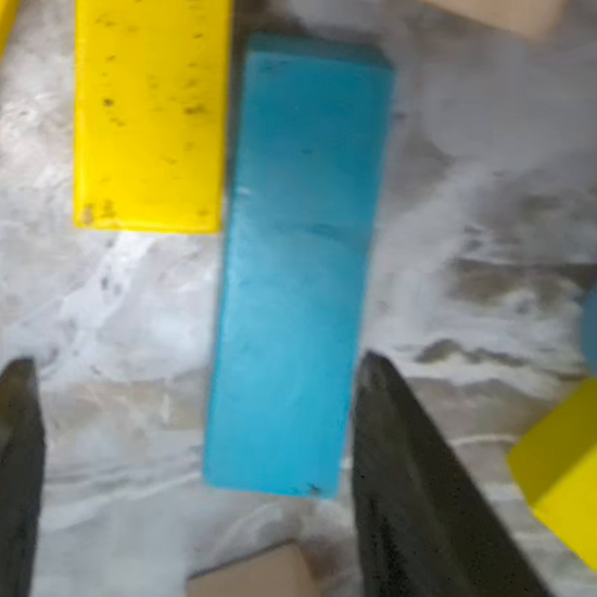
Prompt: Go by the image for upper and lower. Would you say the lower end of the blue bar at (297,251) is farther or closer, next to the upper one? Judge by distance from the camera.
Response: Farther.

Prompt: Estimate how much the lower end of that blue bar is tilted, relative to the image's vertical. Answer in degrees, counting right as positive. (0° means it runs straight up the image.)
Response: -5

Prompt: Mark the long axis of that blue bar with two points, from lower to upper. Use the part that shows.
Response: (274,502) and (315,38)

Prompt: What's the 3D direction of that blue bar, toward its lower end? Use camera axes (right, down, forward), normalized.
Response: x=-0.11, y=0.85, z=0.51

